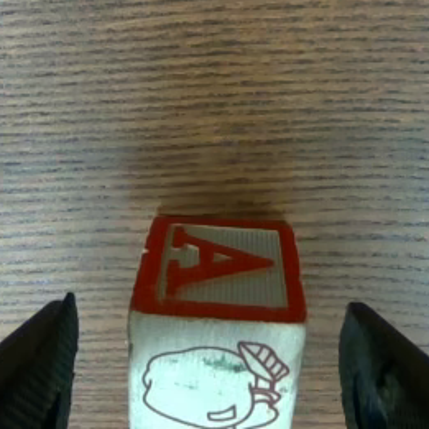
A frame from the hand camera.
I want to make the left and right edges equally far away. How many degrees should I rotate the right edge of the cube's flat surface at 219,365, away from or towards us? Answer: turn it 4° away from us
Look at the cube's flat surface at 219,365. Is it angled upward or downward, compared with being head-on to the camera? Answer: downward
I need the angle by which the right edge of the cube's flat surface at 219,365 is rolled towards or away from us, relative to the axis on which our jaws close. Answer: 3° towards us
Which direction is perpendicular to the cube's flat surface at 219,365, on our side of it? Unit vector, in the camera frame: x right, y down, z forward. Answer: (-0.06, 0.42, -0.91)
